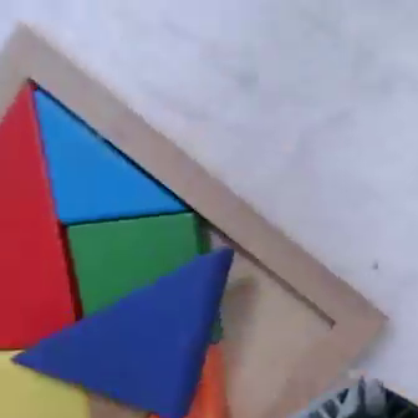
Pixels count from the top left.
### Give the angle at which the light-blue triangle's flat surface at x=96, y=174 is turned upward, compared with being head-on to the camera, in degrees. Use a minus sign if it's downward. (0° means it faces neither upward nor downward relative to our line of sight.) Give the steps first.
Normal (right, down, forward): (-0.37, -0.02, -0.93)
Result: 4

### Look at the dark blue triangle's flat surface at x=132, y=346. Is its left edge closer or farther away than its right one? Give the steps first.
Normal (right, down, forward): (-0.42, -0.01, -0.91)
Result: Farther away.

